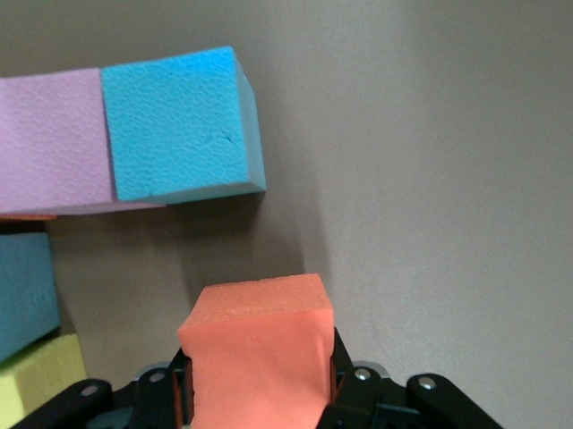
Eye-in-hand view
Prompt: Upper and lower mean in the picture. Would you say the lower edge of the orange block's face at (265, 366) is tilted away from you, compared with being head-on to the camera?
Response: yes

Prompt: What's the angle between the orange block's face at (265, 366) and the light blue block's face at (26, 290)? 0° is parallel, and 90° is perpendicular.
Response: 85°

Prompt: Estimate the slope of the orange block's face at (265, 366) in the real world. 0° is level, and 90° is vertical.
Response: 8°

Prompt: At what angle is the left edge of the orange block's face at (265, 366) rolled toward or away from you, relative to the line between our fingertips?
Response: 1° toward

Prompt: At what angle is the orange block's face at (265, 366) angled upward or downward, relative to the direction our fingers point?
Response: 1° down

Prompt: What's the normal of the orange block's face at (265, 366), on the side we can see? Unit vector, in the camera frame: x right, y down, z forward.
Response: (0.02, 0.13, -0.99)

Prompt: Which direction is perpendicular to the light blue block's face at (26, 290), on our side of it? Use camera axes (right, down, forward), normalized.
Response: (0.99, -0.12, 0.09)

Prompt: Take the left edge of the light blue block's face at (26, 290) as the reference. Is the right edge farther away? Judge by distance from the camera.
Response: yes

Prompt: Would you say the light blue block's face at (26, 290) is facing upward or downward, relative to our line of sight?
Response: up

